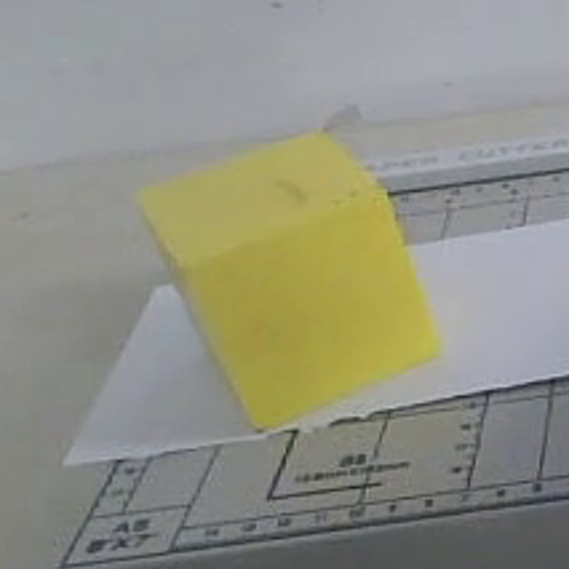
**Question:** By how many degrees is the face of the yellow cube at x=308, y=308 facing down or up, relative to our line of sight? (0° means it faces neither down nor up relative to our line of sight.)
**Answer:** down by 23°

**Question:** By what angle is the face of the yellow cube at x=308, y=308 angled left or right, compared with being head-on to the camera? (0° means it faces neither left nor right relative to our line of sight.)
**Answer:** right by 19°

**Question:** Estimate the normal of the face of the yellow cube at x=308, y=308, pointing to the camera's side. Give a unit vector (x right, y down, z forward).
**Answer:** [0.28, 0.37, -0.89]

